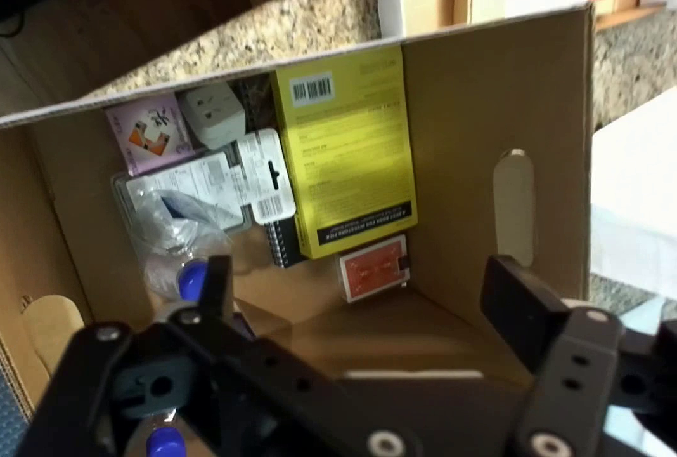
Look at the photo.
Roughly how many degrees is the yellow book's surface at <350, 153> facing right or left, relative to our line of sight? 26° right.
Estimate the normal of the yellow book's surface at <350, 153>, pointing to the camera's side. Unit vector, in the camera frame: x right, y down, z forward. (0.41, 0.26, -0.87)
